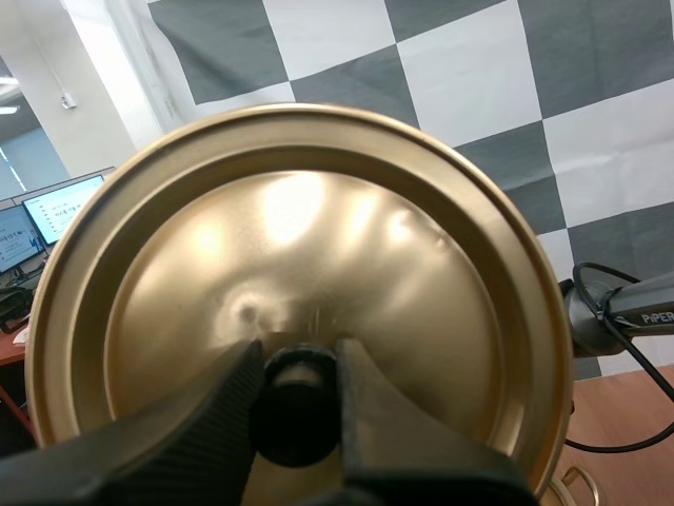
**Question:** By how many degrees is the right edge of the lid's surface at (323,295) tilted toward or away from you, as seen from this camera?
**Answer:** toward by 3 deg

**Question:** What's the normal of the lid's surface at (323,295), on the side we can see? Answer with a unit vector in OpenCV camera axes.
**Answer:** x=-0.02, y=-0.03, z=-1.00

